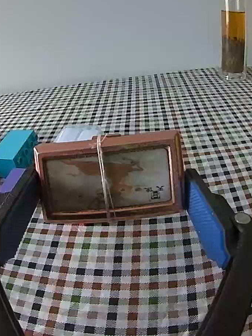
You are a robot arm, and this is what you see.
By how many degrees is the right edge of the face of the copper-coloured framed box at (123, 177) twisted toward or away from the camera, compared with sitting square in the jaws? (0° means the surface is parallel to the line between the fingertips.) toward by 5 deg
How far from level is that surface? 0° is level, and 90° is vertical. 58 deg
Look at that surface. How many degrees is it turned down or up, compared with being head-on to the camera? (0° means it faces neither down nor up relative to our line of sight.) down by 12 deg
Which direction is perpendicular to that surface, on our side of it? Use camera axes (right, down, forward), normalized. (-0.01, 0.17, -0.98)
